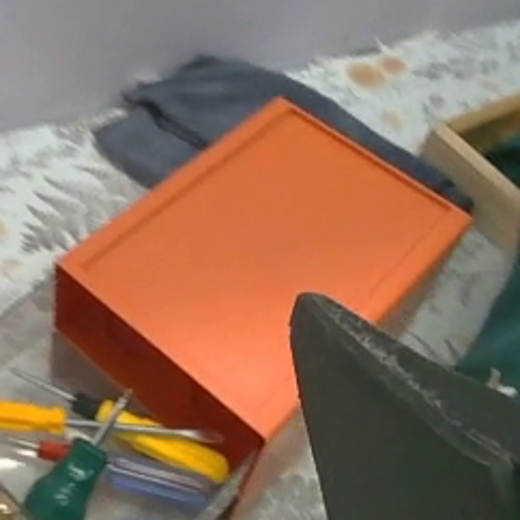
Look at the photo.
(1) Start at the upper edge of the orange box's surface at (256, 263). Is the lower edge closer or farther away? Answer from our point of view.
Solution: closer
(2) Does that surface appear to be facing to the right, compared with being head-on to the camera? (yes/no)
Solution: yes
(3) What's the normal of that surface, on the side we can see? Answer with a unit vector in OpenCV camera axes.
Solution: x=0.21, y=-0.62, z=-0.76
